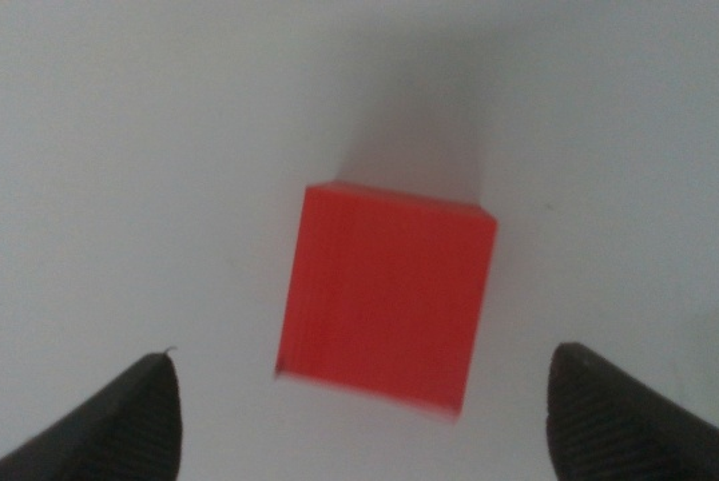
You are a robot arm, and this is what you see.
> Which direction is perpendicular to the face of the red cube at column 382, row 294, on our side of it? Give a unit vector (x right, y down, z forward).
x=-0.13, y=0.07, z=-0.99
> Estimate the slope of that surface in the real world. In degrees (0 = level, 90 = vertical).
4 deg
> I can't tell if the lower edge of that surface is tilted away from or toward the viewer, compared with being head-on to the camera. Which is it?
Away
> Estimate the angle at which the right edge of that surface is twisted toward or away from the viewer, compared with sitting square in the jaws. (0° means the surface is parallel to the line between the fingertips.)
Toward by 9 deg
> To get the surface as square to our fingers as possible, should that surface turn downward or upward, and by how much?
Turn it down by 17 deg
